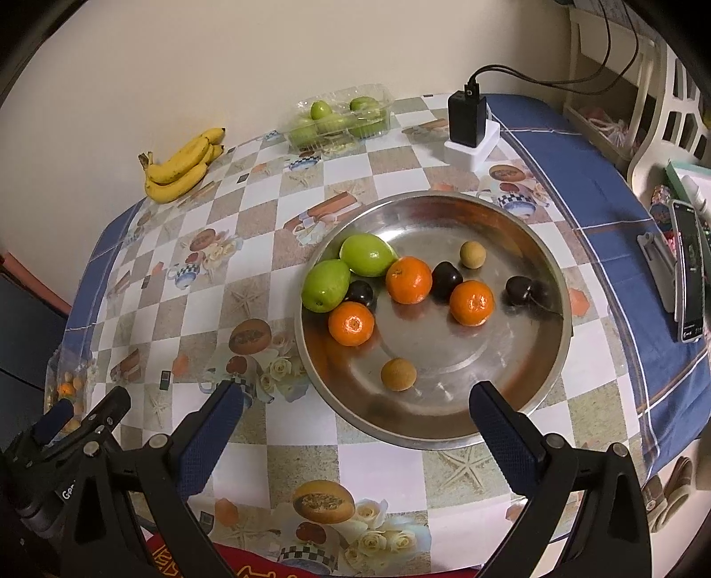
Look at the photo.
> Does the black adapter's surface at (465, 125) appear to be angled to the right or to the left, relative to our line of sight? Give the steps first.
Normal (right, down, forward): (-0.55, 0.79, -0.27)
Result: Left.
